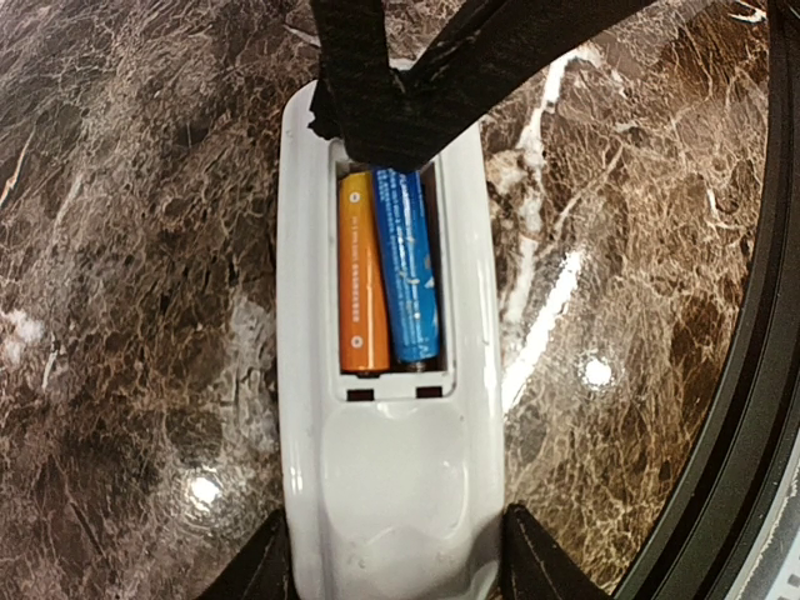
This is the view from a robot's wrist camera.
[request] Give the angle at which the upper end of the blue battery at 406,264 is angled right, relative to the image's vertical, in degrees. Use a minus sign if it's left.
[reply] -8
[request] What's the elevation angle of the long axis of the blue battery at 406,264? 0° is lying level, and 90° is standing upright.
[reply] 4°
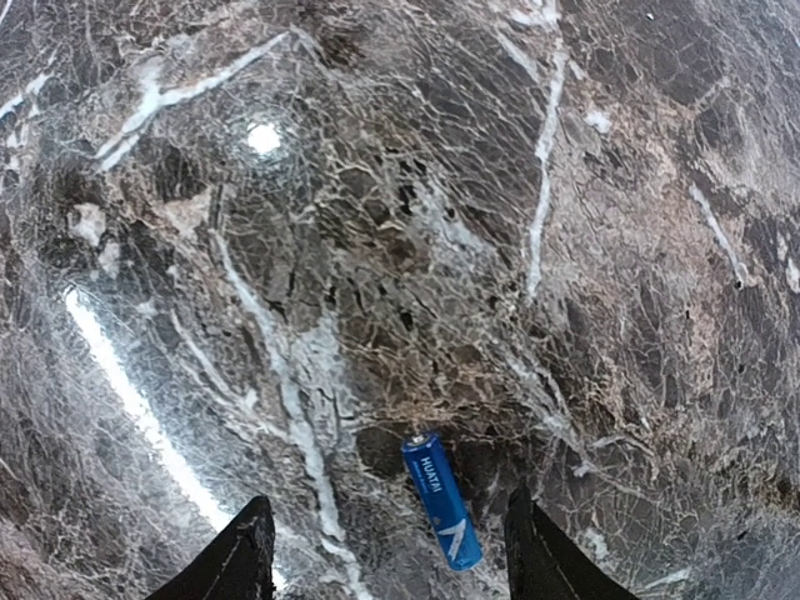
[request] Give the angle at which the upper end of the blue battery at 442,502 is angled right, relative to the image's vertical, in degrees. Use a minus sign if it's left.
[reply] -22
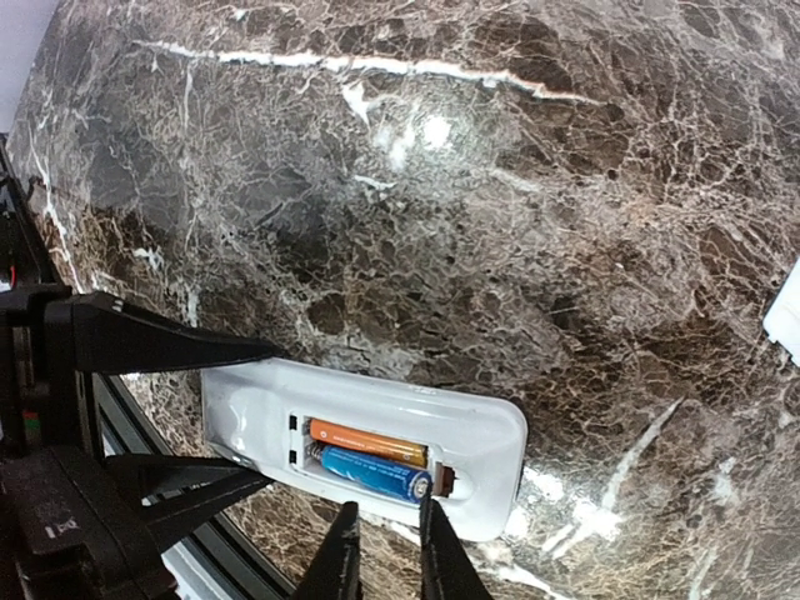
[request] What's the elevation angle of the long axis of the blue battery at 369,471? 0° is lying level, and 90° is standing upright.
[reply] 4°
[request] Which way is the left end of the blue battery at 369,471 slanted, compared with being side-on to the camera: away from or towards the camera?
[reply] Away from the camera
